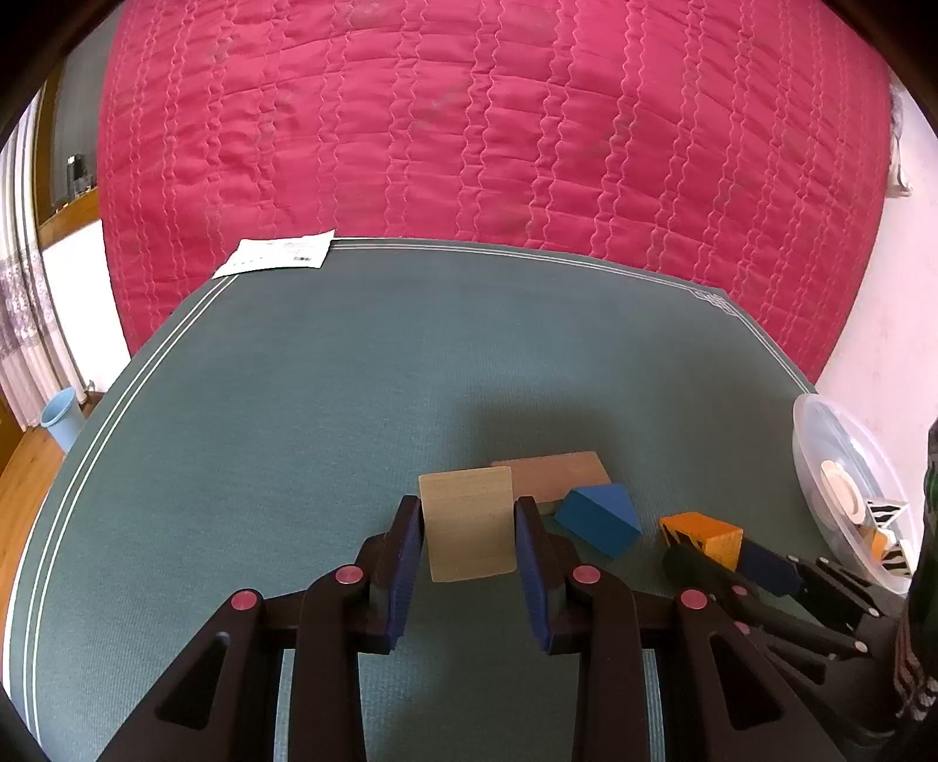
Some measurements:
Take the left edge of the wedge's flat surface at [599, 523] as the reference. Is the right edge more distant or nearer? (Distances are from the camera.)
nearer
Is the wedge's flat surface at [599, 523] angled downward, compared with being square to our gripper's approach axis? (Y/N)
Y
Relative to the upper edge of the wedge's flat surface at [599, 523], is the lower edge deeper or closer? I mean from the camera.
deeper
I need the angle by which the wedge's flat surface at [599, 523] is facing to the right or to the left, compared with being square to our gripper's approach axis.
left by 36°
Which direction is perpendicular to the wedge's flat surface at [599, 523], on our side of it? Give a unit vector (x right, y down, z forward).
(-0.57, 0.41, -0.71)
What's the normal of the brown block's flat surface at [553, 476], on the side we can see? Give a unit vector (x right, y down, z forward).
(0.10, -0.77, -0.63)
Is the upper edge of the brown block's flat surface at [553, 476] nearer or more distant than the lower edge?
more distant
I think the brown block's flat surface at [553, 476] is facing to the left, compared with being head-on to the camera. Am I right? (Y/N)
N
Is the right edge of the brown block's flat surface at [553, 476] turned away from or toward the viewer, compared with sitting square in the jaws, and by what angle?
away by 5°
